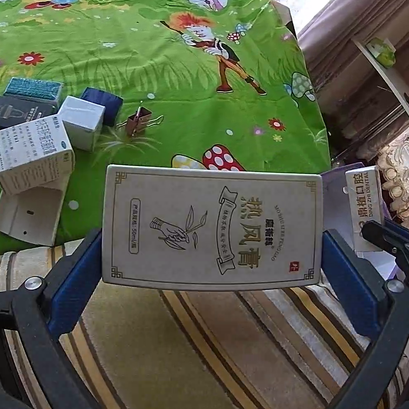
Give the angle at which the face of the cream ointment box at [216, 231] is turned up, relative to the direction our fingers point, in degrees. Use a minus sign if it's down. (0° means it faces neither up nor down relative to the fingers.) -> 30
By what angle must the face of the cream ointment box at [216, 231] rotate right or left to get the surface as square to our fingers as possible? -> Turn it left by 5 degrees.
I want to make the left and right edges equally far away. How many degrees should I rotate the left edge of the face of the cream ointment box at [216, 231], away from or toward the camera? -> Turn it away from the camera by 6 degrees.
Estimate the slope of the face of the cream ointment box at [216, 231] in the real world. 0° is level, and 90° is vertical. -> 28 degrees.
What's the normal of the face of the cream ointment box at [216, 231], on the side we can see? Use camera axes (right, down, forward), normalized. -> (0.06, -0.07, -1.00)
